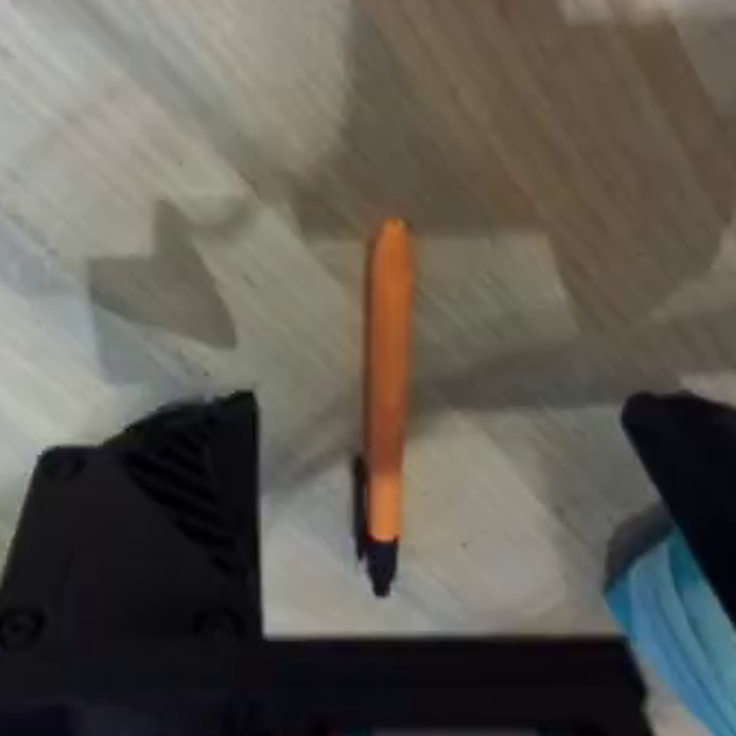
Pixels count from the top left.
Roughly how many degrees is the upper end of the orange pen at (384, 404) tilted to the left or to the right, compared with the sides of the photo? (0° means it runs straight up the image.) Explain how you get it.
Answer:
Ends: upper (393, 218); lower (375, 595)
Result: to the right by 3°
